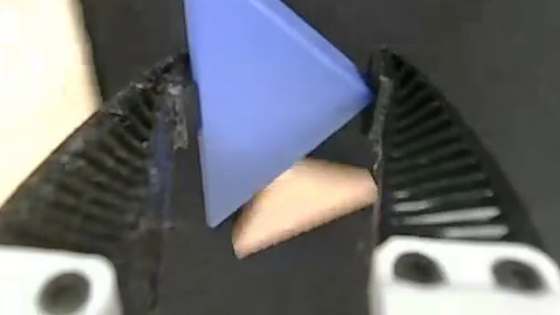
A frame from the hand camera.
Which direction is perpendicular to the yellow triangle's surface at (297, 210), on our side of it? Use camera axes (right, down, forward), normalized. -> x=0.22, y=0.59, z=-0.77
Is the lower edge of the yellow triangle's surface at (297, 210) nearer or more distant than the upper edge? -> more distant
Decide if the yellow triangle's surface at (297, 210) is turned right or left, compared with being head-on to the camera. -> right
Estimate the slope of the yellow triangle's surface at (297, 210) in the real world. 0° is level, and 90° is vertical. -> 1°
